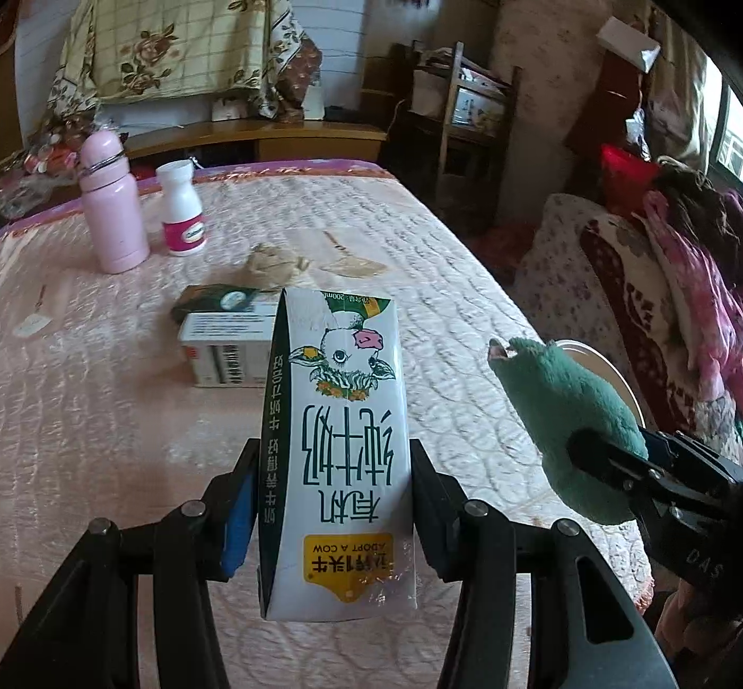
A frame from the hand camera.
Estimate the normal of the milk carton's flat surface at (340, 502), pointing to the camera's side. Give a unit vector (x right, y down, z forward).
(0.26, -0.46, -0.85)
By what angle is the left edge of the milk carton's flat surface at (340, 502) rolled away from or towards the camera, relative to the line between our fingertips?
8° towards
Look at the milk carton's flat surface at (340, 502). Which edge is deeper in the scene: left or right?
right
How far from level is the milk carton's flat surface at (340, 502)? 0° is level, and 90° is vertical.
15°
